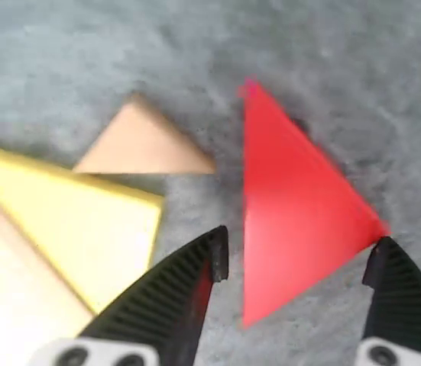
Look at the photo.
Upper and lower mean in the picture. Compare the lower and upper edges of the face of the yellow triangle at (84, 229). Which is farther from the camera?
Lower.
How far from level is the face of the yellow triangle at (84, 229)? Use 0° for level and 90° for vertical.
1°.
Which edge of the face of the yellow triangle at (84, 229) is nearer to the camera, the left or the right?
Right.
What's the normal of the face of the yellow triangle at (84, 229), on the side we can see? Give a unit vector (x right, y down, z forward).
x=-0.15, y=0.37, z=-0.92
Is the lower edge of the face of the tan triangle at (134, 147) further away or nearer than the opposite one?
Further away.
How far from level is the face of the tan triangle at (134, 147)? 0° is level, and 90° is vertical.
9°.
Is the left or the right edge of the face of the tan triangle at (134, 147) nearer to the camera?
Right.
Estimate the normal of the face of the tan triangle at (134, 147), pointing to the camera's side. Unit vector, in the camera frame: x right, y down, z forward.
x=-0.16, y=0.51, z=-0.85
